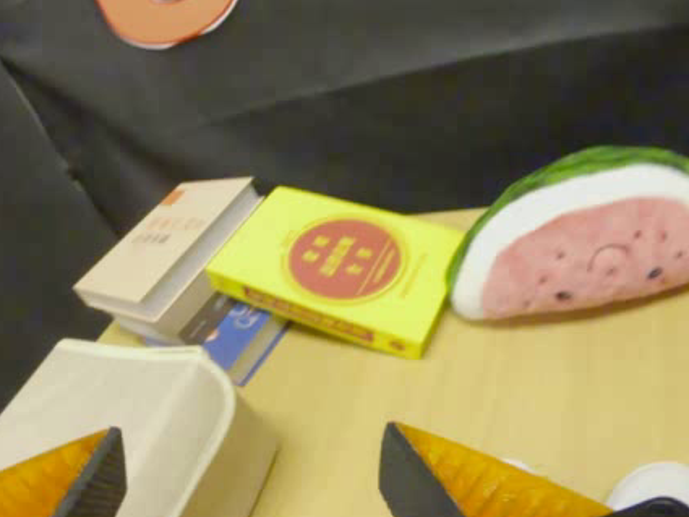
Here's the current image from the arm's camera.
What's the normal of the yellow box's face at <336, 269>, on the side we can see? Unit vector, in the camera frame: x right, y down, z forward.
[-0.10, -0.61, -0.79]
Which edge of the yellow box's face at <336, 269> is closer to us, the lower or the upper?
lower
